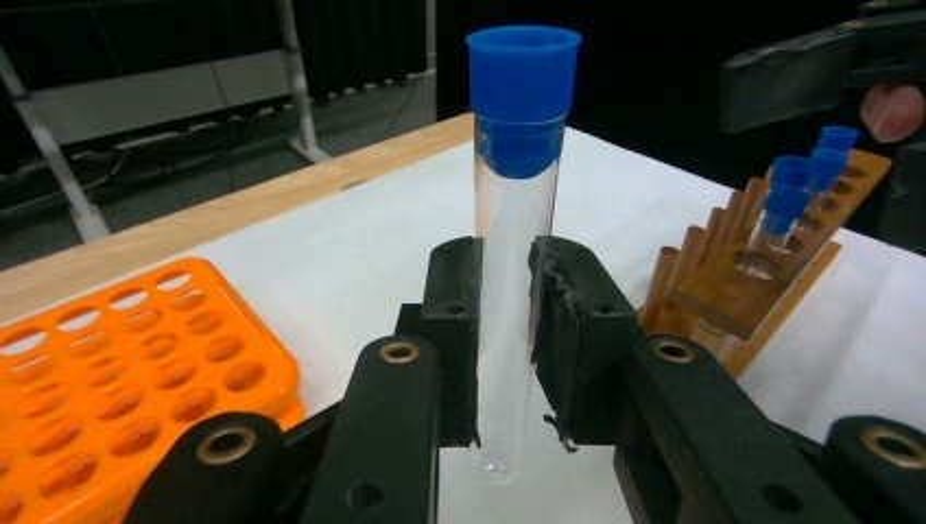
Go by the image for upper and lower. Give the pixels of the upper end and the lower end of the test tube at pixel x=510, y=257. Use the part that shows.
x=523, y=27 and x=498, y=484
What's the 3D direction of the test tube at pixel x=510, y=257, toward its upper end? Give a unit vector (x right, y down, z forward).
(-0.01, -0.82, -0.57)
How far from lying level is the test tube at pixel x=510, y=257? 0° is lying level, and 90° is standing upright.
85°
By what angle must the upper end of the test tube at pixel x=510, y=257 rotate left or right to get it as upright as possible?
turn it right by 3°
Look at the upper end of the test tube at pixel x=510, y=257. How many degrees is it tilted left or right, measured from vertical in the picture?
right by 3°
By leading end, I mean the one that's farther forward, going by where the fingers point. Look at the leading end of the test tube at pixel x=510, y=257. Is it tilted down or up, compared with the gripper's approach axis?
down
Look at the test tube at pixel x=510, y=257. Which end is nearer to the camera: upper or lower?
upper
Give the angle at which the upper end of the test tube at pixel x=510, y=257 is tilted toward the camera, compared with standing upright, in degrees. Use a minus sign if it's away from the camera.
-3
